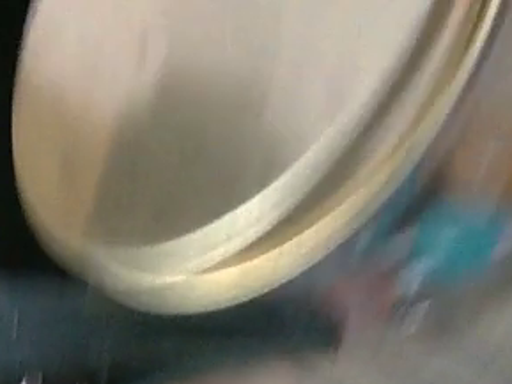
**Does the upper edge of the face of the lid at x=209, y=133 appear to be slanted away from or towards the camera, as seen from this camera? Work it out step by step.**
Normal (right, down, forward): [-0.62, -0.34, -0.71]
Result: Away

